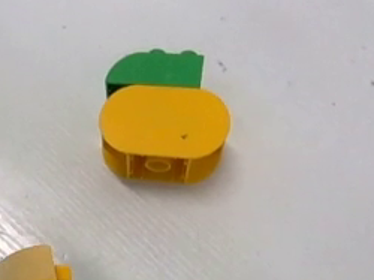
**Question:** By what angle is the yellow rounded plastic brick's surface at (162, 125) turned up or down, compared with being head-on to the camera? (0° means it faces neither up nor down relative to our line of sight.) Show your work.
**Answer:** Normal (right, down, forward): [0.07, -0.46, -0.89]
Result: 29 degrees up

